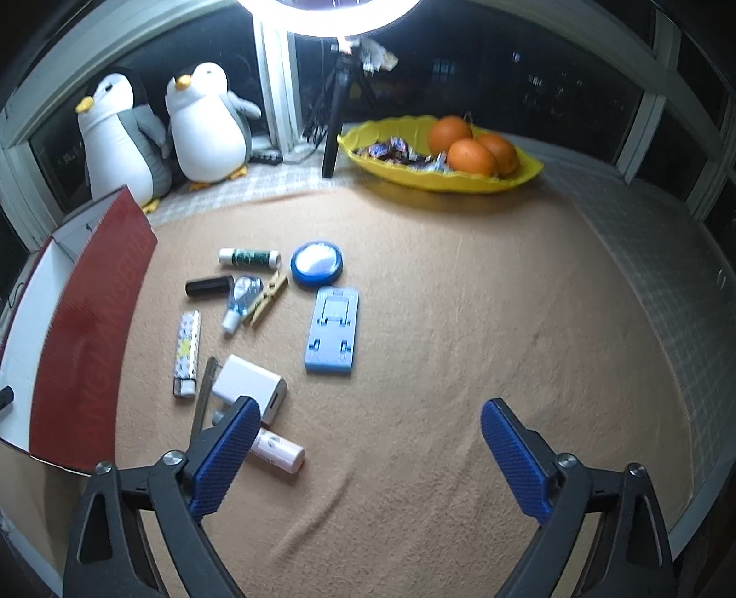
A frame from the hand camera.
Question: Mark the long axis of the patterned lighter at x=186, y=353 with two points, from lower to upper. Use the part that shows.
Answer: x=184, y=398 and x=191, y=309

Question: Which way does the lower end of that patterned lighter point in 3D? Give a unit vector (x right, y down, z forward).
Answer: x=0.23, y=0.79, z=-0.56

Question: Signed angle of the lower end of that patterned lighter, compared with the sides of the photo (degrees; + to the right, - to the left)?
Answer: -4

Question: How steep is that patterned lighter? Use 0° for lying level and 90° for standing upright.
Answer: 1 deg

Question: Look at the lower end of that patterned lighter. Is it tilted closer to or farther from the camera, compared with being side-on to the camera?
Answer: closer

